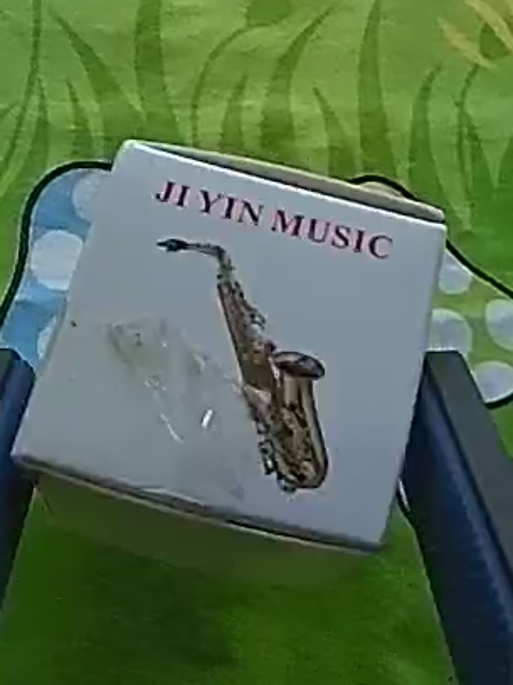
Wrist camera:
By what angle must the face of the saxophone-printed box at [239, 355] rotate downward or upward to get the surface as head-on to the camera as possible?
Turn it 16 degrees down
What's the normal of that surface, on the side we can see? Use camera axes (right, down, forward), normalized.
[0.12, -0.28, -0.95]
